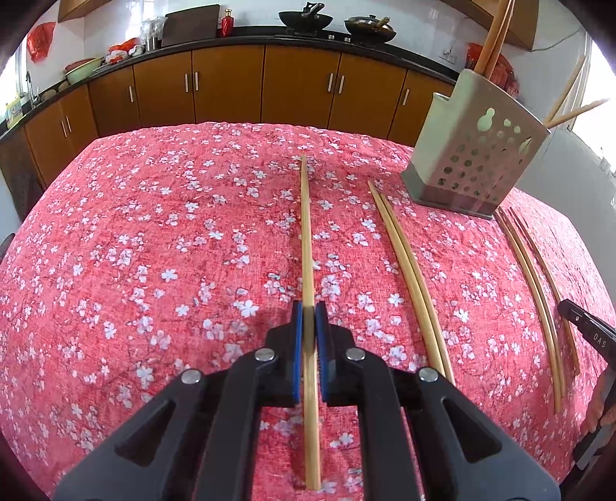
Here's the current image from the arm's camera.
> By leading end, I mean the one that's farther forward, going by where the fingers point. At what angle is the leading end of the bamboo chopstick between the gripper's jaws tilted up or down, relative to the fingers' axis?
37° up.
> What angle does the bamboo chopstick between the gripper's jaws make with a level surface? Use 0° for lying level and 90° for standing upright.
1°.
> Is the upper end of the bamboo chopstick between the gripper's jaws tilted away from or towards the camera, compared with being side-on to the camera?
Away from the camera.
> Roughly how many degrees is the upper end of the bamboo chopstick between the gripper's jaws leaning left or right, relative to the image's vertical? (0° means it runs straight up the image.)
2° left.
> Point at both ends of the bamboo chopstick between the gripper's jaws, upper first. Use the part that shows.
(304, 155) and (313, 490)
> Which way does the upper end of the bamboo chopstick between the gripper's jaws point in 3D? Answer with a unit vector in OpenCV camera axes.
x=-0.02, y=-0.79, z=0.61
